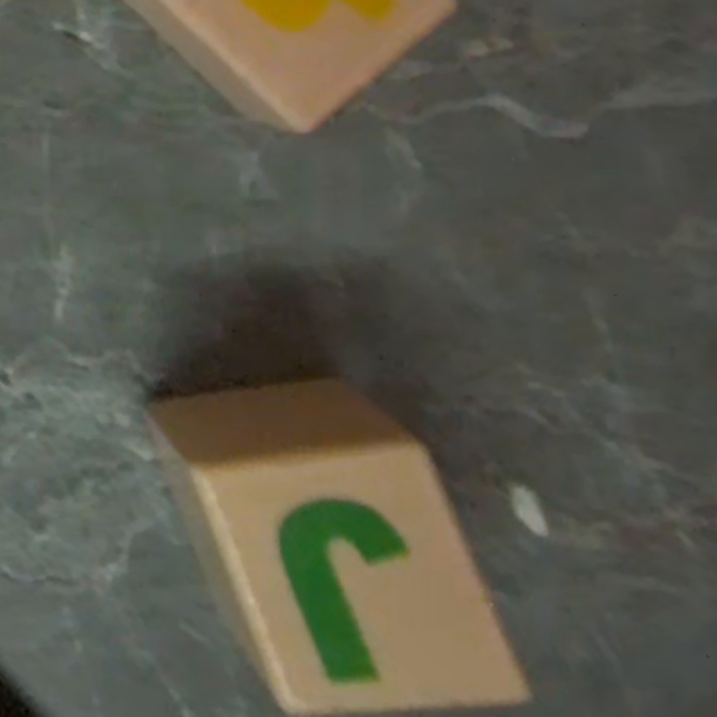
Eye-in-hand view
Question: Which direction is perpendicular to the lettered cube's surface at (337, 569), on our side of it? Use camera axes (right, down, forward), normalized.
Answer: (0.29, 0.19, -0.94)

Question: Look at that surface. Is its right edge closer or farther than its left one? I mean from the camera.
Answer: Farther.

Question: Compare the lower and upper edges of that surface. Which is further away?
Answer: The lower edge.

